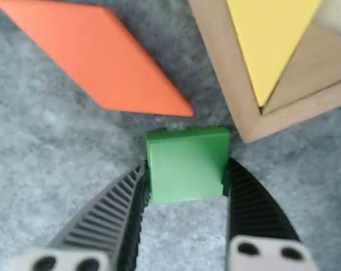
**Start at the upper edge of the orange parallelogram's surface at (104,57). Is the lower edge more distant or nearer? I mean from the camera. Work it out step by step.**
Normal (right, down, forward): [0.03, 0.47, -0.88]
Result: More distant.

